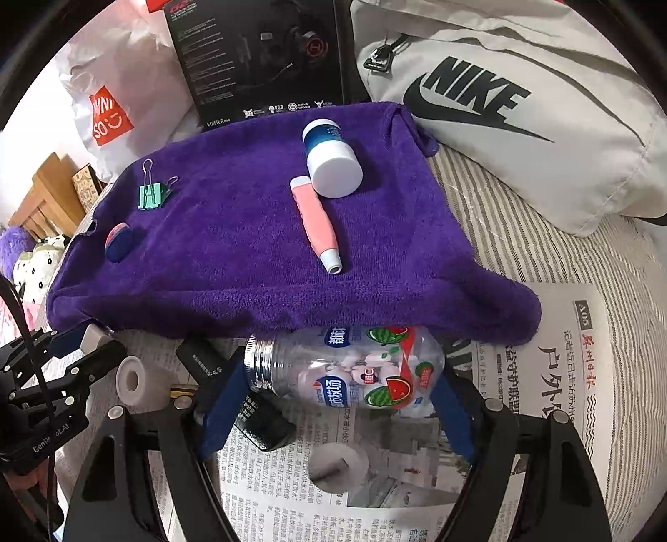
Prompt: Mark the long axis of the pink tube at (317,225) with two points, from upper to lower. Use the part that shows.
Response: (297,177) and (336,273)

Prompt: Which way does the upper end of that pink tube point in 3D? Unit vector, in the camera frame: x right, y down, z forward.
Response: (-0.32, -0.79, 0.52)

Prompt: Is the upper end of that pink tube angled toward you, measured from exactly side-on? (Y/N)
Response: N

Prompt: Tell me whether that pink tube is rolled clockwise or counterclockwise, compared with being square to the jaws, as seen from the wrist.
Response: CCW

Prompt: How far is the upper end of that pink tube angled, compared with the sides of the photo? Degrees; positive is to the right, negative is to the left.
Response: -22

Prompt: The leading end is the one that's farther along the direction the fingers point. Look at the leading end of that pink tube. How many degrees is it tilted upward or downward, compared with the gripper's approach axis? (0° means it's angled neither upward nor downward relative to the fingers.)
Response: 45 degrees up

